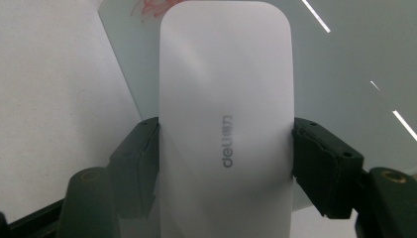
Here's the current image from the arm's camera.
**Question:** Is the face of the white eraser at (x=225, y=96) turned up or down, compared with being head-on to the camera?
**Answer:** Up

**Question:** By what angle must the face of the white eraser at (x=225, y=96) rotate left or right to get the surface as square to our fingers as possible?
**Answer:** 0 degrees

